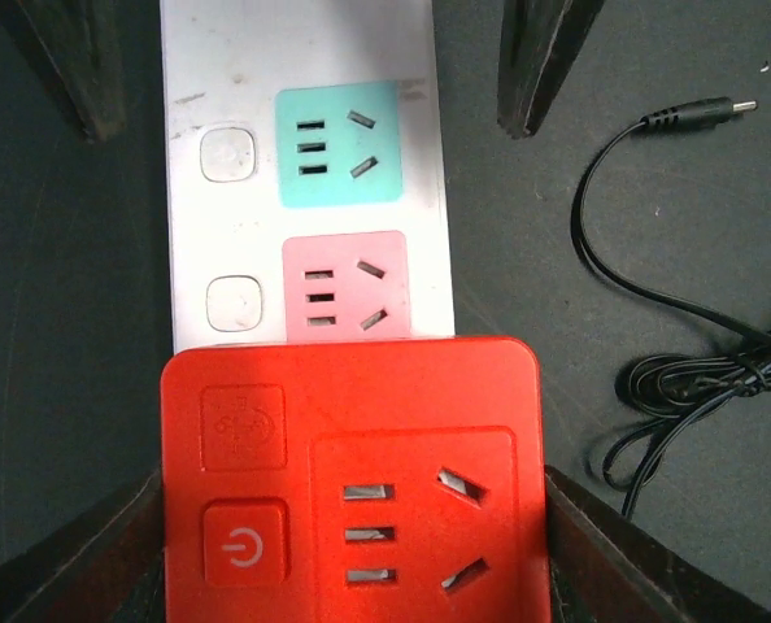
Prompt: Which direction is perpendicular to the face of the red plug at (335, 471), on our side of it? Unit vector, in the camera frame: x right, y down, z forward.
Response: [0.04, -0.07, -1.00]

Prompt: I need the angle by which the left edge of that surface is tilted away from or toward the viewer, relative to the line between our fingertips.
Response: 0°

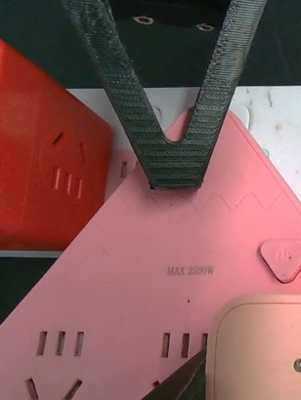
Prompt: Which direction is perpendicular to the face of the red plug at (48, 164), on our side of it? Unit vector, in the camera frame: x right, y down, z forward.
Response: [0.89, -0.02, -0.46]

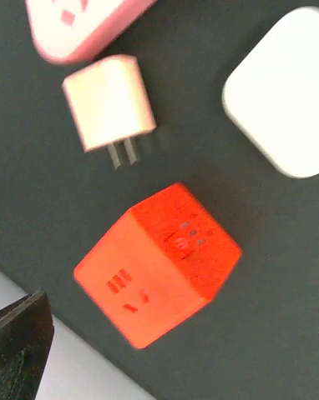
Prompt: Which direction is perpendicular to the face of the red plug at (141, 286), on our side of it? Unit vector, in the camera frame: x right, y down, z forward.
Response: [-0.44, 0.26, -0.86]

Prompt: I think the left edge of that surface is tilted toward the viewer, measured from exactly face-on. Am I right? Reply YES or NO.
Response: NO

